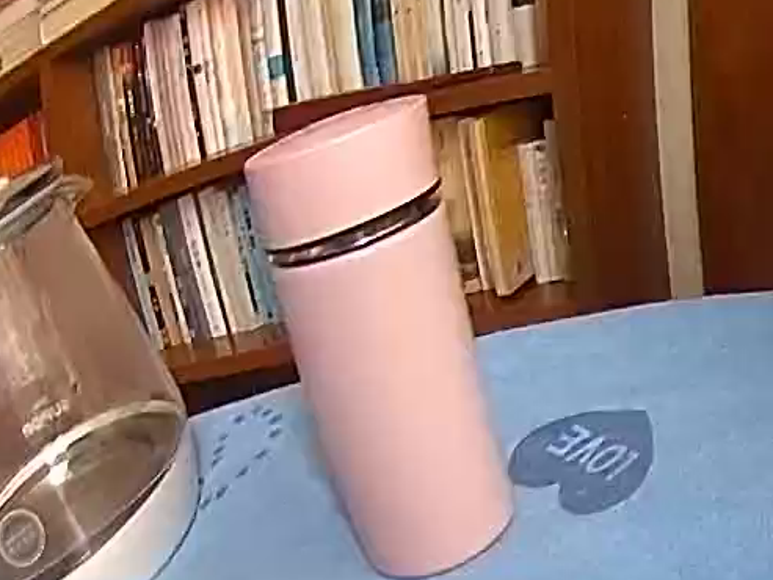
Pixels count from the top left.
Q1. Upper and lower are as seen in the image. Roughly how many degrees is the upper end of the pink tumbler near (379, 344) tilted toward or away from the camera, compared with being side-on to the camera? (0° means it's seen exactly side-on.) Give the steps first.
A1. Ends: upper (336, 115); lower (445, 569)
Axis, lower to upper (right, down, forward): x=-0.26, y=-0.92, z=-0.29
Result: 21 degrees toward

